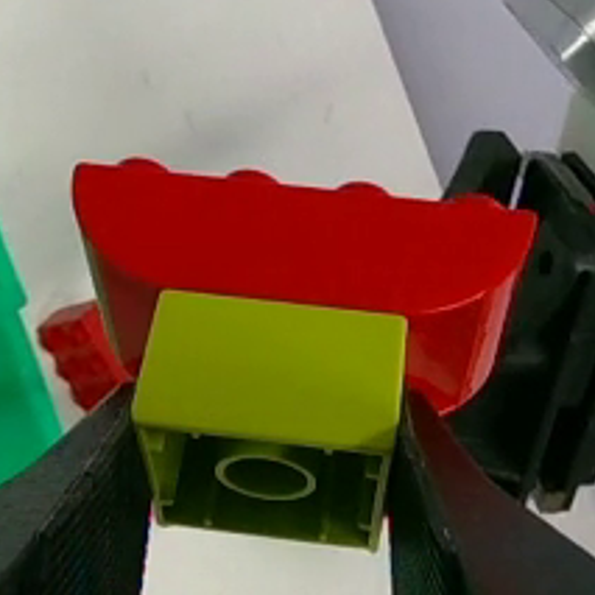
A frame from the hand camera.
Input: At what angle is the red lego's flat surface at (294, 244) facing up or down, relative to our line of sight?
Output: 32 degrees up
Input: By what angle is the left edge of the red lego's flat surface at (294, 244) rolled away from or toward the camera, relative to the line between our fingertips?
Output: 0 degrees
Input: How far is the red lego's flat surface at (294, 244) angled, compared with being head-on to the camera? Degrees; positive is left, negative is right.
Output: 1
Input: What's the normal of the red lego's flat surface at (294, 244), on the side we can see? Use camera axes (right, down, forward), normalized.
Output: x=-0.01, y=-0.49, z=-0.87
